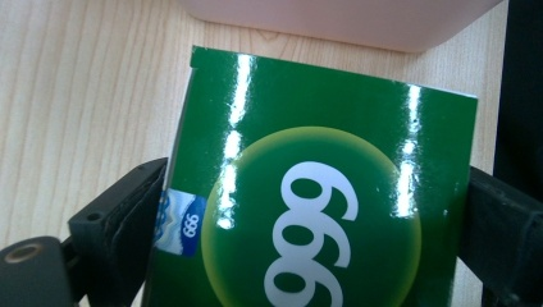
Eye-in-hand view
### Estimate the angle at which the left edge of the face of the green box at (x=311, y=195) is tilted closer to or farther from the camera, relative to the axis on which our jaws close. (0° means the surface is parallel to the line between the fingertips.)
0°

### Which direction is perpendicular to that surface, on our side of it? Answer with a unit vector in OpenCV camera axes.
[0.00, -0.07, -1.00]

